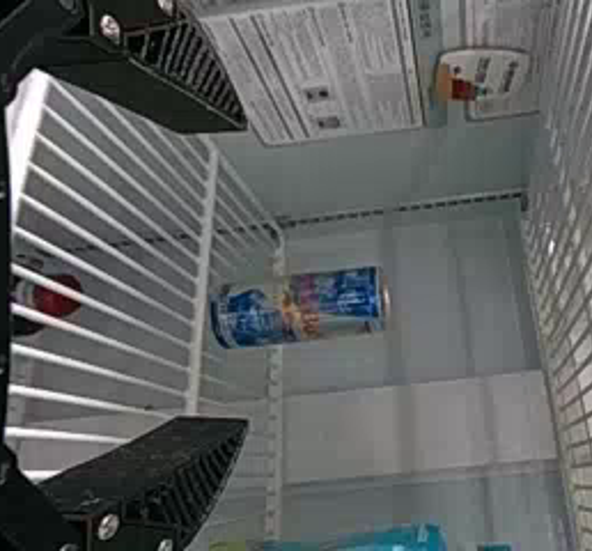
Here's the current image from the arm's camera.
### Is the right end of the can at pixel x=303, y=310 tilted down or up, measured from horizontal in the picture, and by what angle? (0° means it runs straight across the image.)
6° up

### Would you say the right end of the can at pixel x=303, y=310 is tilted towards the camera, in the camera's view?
Yes

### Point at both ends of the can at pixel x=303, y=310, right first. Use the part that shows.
x=387, y=301 and x=211, y=320

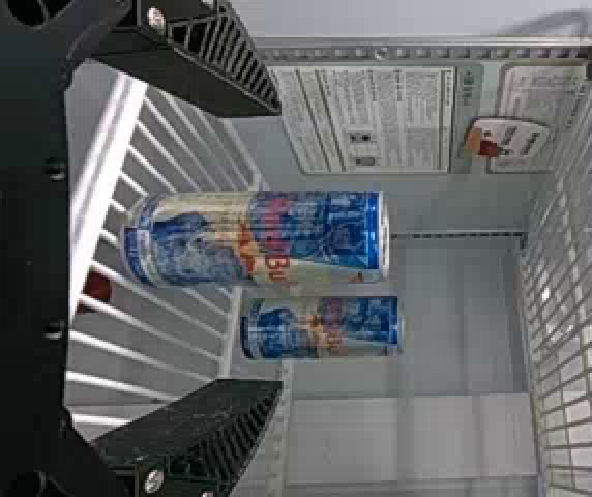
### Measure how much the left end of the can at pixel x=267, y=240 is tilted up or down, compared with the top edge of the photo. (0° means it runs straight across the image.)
0°

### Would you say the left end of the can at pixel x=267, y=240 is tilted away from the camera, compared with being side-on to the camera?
Yes

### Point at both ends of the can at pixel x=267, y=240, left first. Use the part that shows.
x=121, y=239 and x=388, y=241

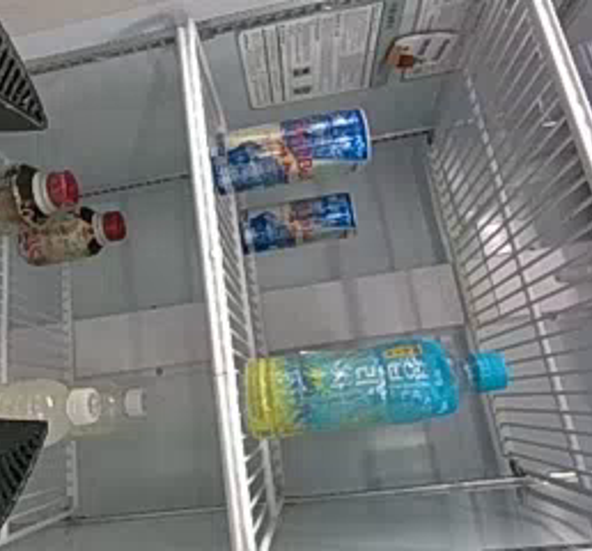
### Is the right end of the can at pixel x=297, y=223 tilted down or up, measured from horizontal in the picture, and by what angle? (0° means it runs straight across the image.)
11° up

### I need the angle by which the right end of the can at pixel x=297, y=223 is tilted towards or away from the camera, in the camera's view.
2° away from the camera

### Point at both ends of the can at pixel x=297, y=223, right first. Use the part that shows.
x=354, y=212 and x=241, y=235

